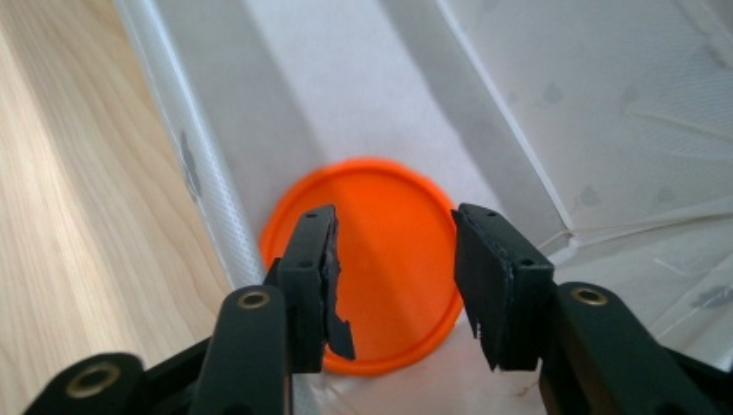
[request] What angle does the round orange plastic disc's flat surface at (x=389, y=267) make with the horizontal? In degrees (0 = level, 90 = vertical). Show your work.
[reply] Normal (right, down, forward): x=0.13, y=-0.27, z=-0.95
Up: x=0.22, y=-0.27, z=-0.94
Result: 5 degrees
